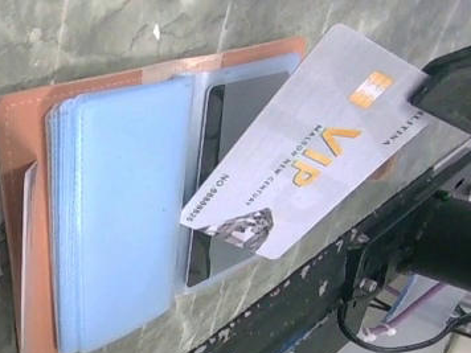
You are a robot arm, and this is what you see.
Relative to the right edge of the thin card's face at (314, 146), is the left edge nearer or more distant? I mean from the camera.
Nearer.
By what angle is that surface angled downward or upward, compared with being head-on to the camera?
Down by 37 degrees.
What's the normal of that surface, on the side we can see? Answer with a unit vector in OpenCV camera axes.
x=0.20, y=0.60, z=-0.77
